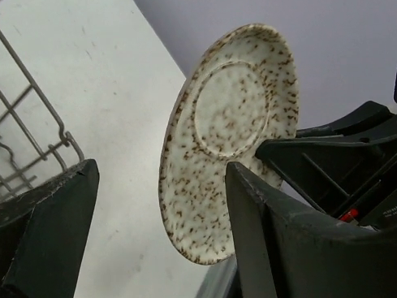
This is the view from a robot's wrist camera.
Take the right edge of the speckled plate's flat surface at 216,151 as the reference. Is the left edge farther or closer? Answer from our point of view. Closer.
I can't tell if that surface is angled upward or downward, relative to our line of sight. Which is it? Down.
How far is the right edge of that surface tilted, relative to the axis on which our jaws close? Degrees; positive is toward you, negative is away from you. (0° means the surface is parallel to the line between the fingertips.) -28
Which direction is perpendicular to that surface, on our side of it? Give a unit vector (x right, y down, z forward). x=0.54, y=0.31, z=-0.78
